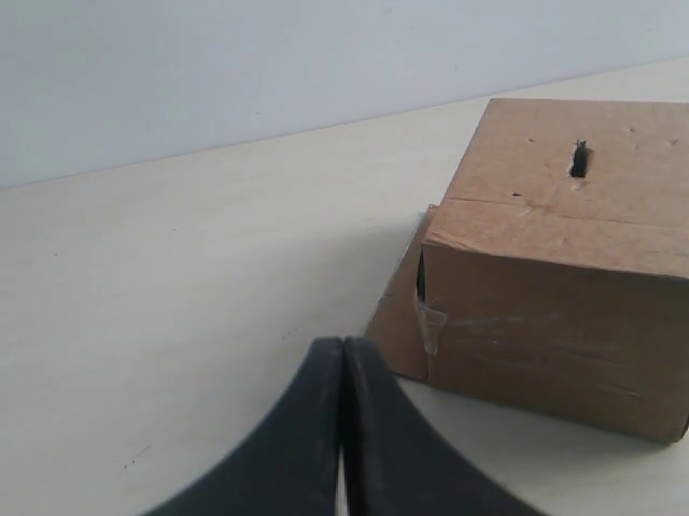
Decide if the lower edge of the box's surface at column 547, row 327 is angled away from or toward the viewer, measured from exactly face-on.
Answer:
away
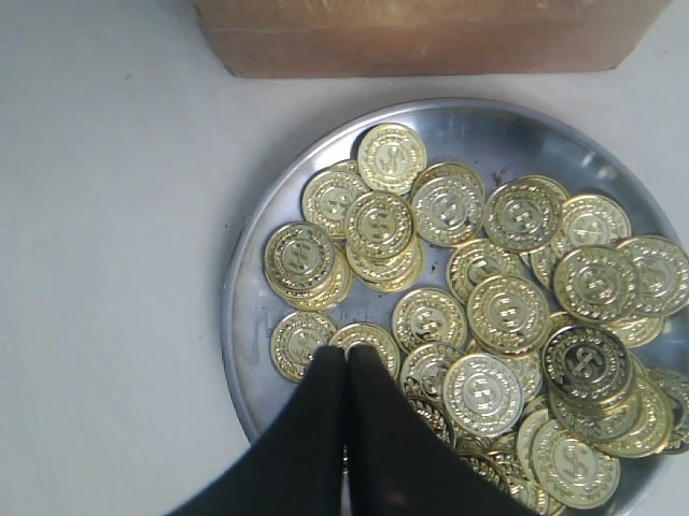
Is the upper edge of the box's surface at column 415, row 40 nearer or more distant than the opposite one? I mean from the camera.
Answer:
nearer
